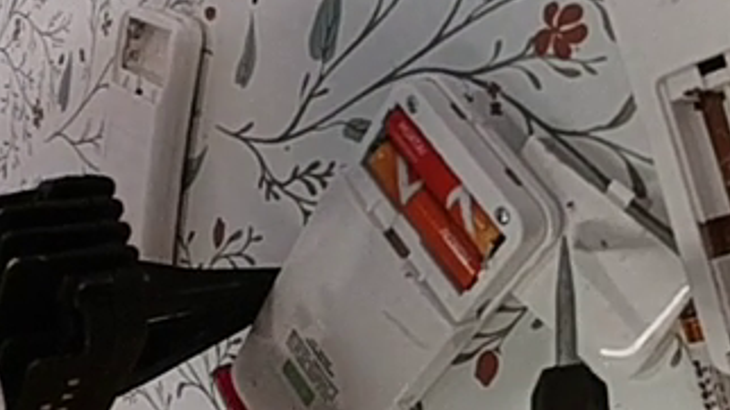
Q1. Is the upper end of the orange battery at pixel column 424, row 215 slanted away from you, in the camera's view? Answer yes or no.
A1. yes

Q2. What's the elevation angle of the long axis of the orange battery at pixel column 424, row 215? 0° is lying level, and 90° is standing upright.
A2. 4 degrees

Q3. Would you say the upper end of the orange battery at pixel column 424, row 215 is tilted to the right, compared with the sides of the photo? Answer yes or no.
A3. no

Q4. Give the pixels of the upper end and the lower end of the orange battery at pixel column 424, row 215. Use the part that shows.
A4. column 373, row 147 and column 477, row 282

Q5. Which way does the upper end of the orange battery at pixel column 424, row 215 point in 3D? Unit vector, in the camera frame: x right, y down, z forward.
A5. x=-0.54, y=-0.73, z=0.42

